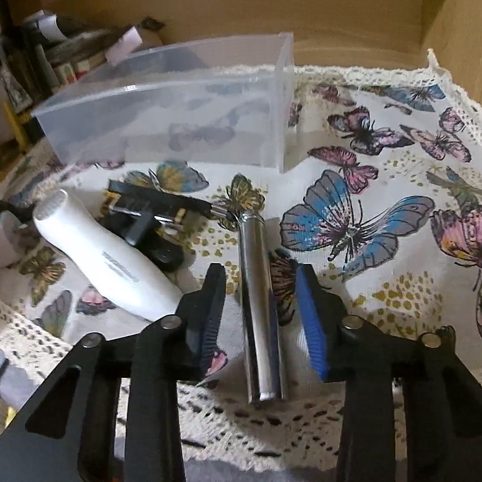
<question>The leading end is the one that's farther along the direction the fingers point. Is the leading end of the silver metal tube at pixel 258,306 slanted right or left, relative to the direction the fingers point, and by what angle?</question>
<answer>6 degrees left</answer>
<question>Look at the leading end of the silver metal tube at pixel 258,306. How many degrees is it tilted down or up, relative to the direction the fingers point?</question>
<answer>30 degrees up</answer>
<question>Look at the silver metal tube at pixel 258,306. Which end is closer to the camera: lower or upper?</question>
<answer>lower</answer>
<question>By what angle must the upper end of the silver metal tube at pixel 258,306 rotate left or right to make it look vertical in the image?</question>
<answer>turn it 6 degrees right</answer>
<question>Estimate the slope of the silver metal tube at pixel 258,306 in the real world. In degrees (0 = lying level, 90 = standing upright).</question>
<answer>2 degrees</answer>
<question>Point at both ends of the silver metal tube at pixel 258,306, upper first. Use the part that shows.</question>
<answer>249,210 and 269,401</answer>
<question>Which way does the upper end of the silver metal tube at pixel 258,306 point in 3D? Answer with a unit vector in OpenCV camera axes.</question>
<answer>x=-0.05, y=-0.78, z=0.62</answer>
